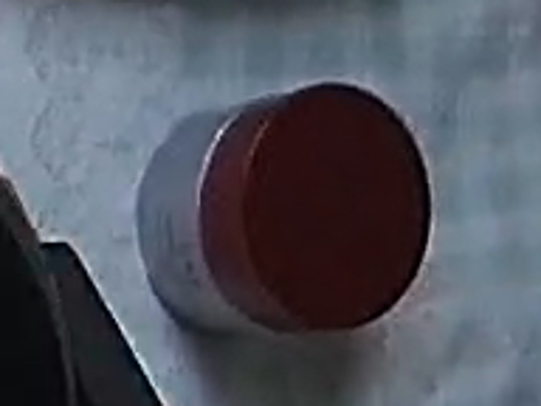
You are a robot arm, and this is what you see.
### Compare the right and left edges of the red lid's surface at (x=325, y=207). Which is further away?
Right

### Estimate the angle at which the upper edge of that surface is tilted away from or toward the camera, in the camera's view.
Away by 4 degrees

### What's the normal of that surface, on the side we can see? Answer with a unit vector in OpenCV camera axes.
(0.55, -0.06, -0.83)

